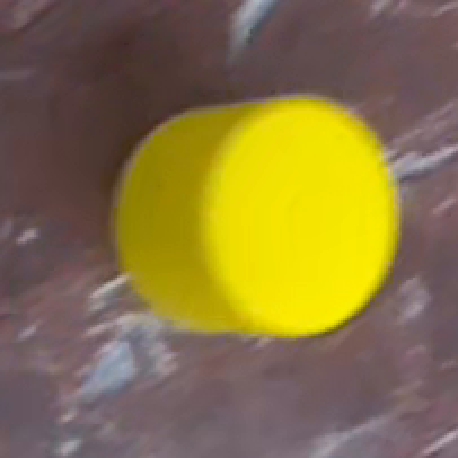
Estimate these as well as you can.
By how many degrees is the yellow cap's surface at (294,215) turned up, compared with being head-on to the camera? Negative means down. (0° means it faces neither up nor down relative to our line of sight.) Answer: 1
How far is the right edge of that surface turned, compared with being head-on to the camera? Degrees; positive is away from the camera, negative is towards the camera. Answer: 28
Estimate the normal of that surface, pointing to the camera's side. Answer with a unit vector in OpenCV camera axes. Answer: (0.43, 0.00, -0.90)
